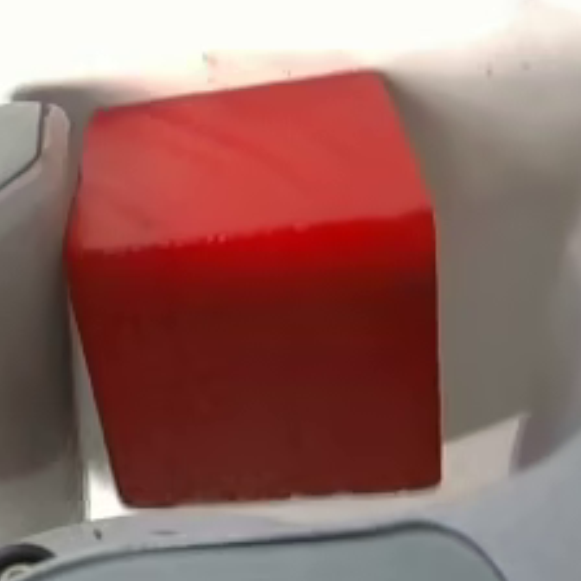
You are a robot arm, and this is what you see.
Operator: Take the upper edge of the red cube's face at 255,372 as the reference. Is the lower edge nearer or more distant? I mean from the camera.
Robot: more distant
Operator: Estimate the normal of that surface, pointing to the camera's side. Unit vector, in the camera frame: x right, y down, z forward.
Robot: (0.13, 0.52, -0.85)
